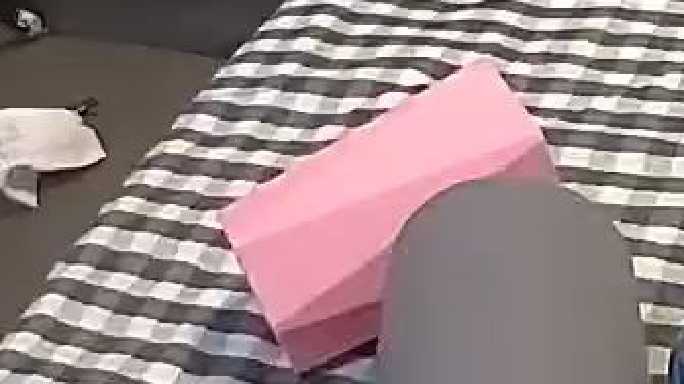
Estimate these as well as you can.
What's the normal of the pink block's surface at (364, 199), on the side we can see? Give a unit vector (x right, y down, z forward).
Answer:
x=-0.32, y=-0.64, z=-0.70
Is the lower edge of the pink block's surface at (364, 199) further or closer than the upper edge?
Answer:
Closer.
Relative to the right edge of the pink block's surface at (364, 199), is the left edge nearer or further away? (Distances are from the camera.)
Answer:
Further away.
